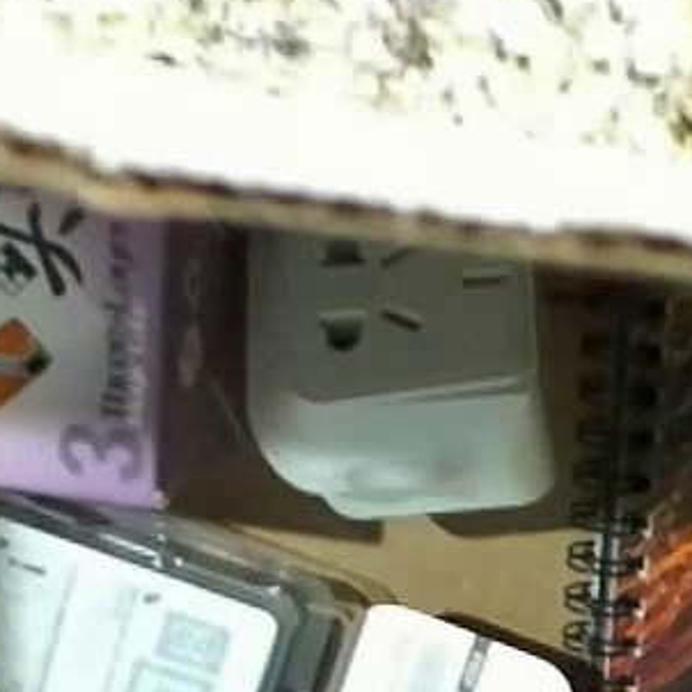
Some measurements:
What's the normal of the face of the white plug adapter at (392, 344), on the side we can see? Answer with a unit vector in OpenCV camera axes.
(-0.23, -0.51, -0.83)
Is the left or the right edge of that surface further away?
the left edge
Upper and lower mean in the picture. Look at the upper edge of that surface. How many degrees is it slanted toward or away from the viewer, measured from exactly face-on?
32° away from the viewer
